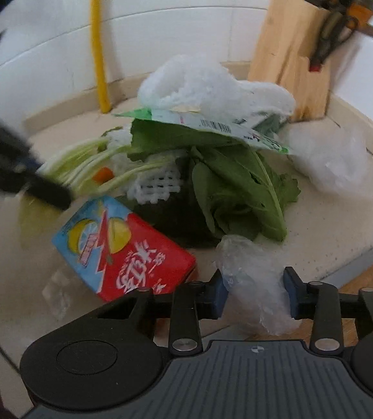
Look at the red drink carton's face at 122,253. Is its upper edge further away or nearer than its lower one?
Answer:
Further away.
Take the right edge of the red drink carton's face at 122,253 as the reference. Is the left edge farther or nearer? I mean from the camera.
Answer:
Farther.
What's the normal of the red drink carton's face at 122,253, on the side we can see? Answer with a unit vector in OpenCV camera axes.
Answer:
[-0.09, -0.53, -0.84]
